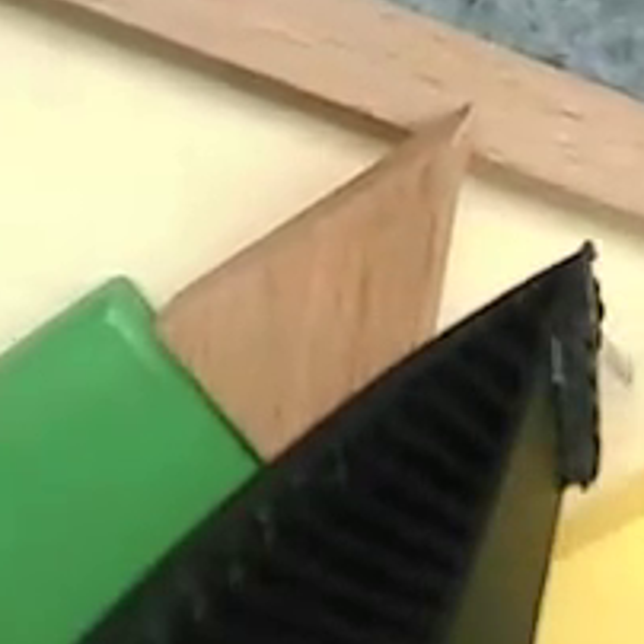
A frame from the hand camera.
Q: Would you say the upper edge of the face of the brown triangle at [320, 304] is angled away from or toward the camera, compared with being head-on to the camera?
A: Toward.
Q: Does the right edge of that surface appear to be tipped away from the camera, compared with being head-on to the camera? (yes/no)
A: No.
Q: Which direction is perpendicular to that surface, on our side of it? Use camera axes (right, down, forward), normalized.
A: [-0.31, 0.25, -0.92]
